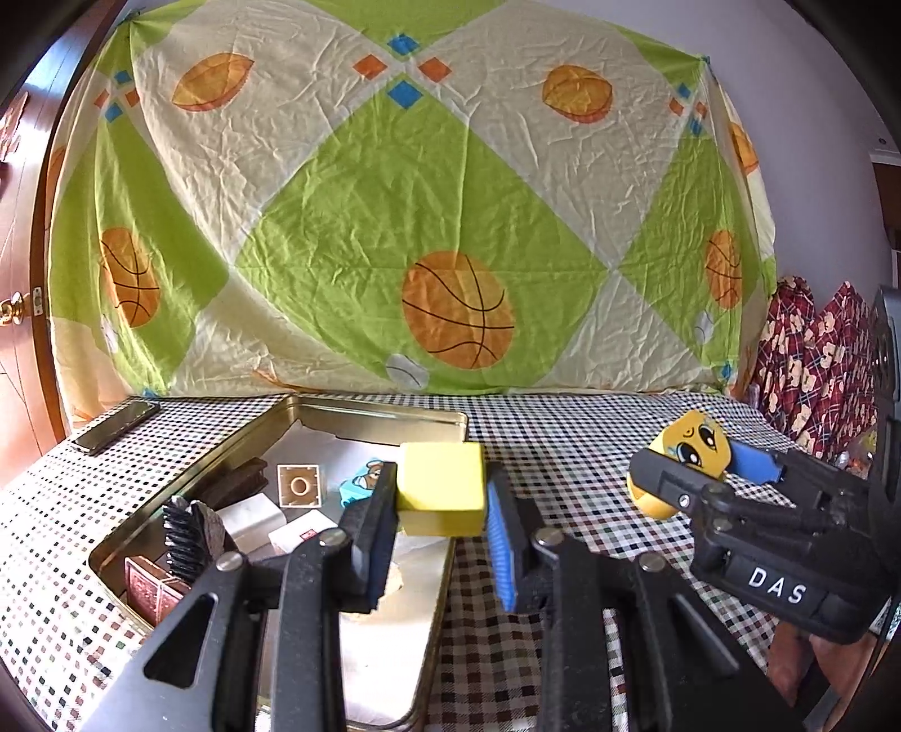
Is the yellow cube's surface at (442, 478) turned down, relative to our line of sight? No.
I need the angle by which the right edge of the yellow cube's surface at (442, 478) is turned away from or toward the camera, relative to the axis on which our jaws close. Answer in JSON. {"direction": "toward", "degrees": 2}
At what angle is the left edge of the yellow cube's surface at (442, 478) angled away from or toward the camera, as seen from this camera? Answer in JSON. {"direction": "away", "degrees": 1}
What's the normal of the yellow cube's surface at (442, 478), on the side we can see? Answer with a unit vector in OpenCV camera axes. x=0.00, y=-0.67, z=-0.75
